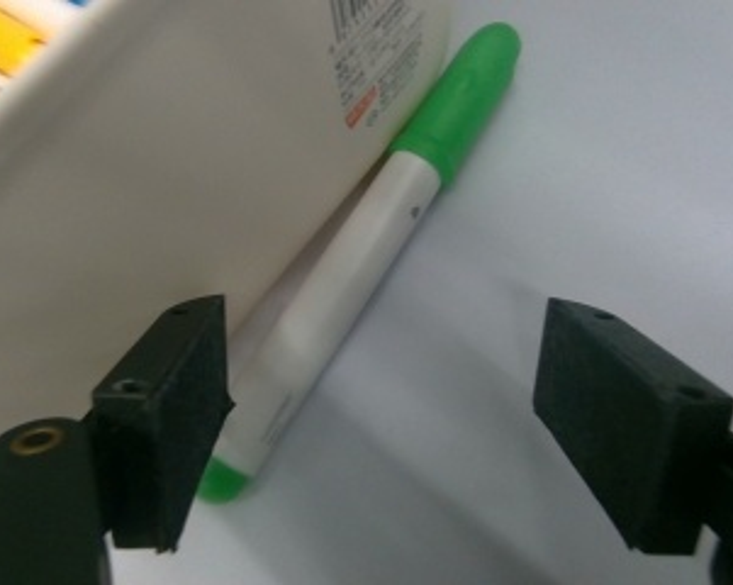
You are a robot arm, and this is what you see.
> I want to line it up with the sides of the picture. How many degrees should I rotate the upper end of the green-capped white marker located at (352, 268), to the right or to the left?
Turn it left by 33 degrees
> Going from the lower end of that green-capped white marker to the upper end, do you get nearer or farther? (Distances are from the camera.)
Farther
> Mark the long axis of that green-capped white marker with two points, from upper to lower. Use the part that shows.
(508, 25) and (204, 498)
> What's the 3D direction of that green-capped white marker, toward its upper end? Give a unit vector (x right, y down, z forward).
[0.52, -0.82, 0.23]
